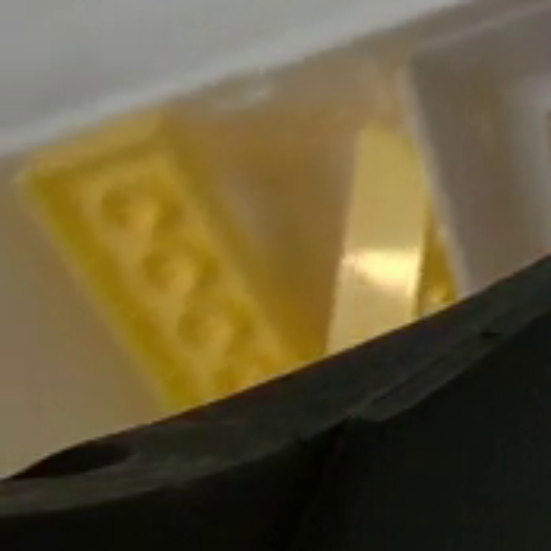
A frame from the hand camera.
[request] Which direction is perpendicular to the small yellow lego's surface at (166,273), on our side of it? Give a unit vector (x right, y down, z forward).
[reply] [-0.36, 0.39, -0.85]
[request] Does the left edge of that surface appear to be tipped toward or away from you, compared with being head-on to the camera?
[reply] away from me
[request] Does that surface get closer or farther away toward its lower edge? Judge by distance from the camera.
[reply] farther away
